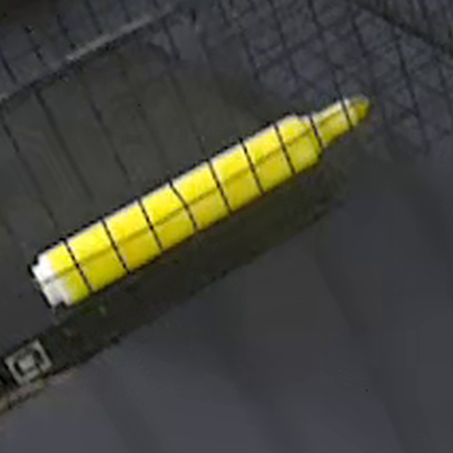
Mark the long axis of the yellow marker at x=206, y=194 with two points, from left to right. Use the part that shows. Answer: x=40, y=289 and x=367, y=102
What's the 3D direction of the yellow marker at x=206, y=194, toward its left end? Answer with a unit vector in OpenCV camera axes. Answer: x=-0.84, y=0.48, z=-0.26
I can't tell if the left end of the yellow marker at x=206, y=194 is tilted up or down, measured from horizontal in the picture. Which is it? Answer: down
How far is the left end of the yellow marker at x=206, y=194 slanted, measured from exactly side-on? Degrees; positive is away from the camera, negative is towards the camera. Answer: -15
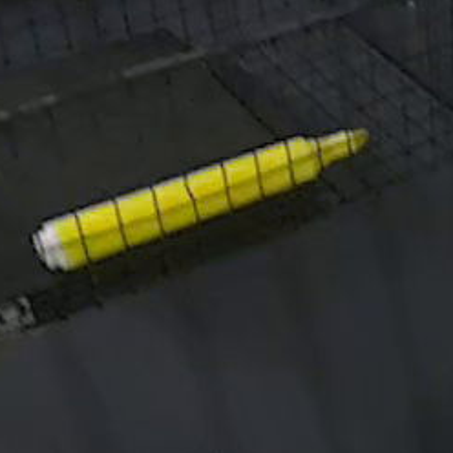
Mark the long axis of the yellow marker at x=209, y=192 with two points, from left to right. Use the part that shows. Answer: x=37, y=255 and x=367, y=135
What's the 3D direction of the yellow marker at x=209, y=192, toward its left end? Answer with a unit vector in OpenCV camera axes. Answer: x=-0.89, y=0.35, z=-0.29
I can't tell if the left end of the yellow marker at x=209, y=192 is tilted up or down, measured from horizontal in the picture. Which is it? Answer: down
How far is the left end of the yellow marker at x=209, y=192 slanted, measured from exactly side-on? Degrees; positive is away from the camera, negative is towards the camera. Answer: -17
